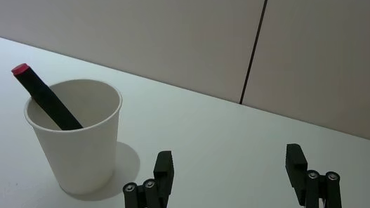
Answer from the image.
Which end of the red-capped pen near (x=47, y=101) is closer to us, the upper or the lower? upper
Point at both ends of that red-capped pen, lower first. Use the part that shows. (x=75, y=133) and (x=17, y=66)
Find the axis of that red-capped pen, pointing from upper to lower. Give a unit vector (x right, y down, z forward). [0.44, 0.76, 0.48]
